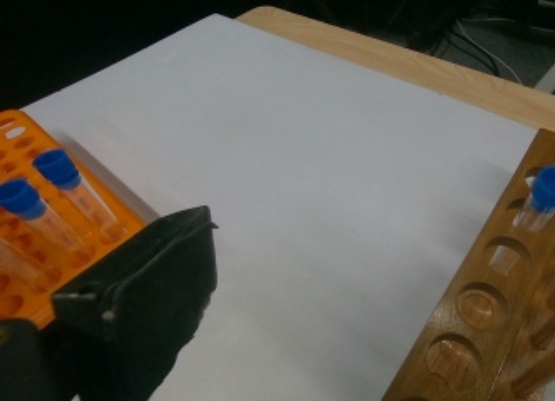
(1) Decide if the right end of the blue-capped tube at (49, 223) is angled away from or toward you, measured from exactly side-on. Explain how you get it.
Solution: Ends: right (87, 260); left (6, 182)
Axis, left to right (right, down, forward): (0.06, 0.59, 0.80)
Result: Away
